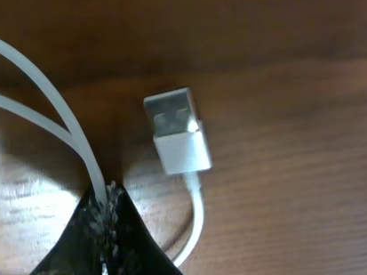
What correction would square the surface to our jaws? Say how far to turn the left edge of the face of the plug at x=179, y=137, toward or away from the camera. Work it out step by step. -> Normal (right, down, forward): x=0.17, y=0.49, z=-0.86
Line between the fingertips: x=0.96, y=0.00, z=0.28
Result: Turn it toward the camera by 4°.
